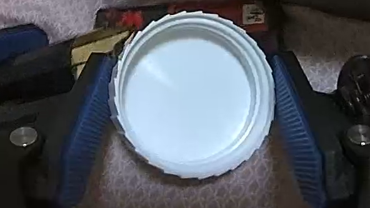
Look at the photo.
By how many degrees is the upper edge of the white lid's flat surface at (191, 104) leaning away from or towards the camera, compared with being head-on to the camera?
4 deg away
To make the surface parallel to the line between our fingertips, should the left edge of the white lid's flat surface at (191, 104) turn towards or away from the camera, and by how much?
turn it 1 deg towards the camera
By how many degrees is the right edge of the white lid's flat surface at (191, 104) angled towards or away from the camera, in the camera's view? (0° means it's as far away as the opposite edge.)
2 deg towards
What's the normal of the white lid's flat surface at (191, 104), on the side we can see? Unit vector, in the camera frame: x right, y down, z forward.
x=-0.04, y=-0.07, z=-1.00
